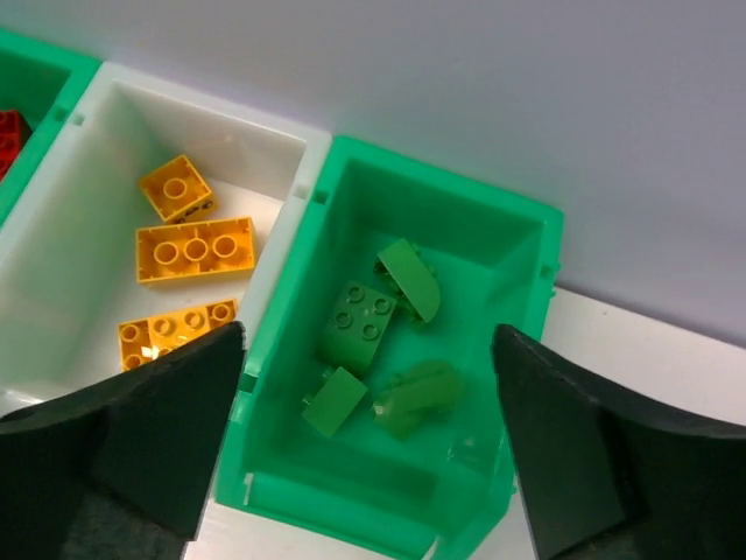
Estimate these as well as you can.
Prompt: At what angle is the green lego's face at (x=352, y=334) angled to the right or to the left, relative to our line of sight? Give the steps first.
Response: Normal (right, down, forward): [0.05, -0.25, -0.97]
Result: 0°

